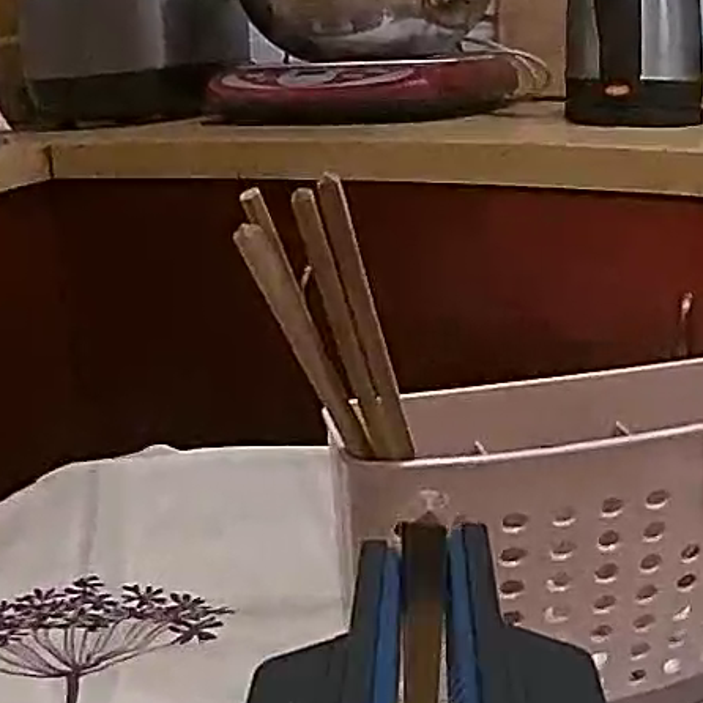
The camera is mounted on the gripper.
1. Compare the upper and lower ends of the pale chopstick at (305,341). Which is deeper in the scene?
lower
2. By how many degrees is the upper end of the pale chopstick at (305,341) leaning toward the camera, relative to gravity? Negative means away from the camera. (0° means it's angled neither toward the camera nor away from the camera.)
18
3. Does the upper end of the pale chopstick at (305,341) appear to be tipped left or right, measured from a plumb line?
left
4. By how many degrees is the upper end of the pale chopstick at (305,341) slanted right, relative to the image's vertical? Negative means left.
-27
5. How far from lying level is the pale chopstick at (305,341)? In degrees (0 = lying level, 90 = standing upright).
64°
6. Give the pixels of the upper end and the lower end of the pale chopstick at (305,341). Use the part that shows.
(245,222) and (366,459)
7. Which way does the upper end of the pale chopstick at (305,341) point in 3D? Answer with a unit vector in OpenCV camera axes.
[-0.35, -0.73, -0.58]
